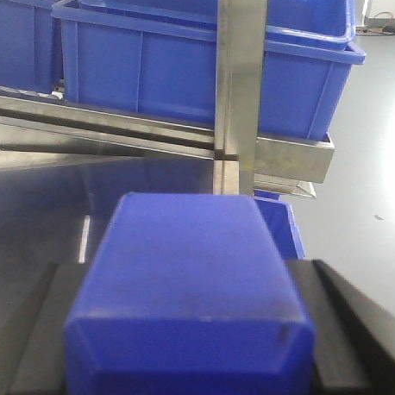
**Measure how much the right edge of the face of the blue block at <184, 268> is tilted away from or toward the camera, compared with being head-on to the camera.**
Toward the camera by 4°.

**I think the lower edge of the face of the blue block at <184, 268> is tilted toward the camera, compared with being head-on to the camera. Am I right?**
Yes.

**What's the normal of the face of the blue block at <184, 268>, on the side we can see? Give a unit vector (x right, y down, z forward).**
x=-0.02, y=-0.92, z=-0.39

